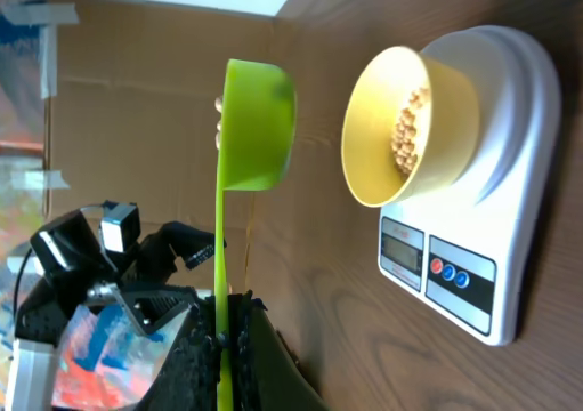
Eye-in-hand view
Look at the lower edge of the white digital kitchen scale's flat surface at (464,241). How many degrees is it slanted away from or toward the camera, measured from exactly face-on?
Away by 5°
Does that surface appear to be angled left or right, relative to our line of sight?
Left
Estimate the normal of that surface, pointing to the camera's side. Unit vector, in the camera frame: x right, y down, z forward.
x=-0.95, y=0.02, z=-0.30
